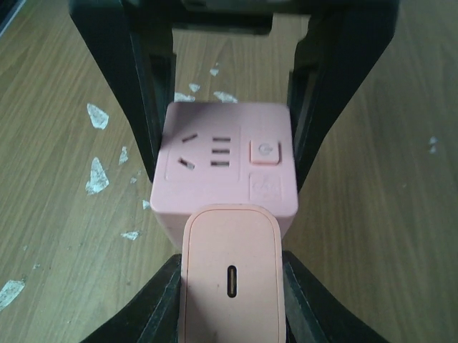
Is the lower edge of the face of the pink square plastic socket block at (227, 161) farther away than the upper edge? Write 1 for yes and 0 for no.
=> 0
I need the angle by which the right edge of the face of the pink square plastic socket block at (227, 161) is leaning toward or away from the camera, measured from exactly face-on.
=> 1° toward
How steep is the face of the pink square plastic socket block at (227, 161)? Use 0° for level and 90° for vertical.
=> 2°
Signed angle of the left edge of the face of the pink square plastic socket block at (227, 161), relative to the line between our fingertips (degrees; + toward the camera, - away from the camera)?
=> 0
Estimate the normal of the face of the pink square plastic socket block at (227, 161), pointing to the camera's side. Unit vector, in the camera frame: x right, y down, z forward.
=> [-0.02, -0.49, -0.87]
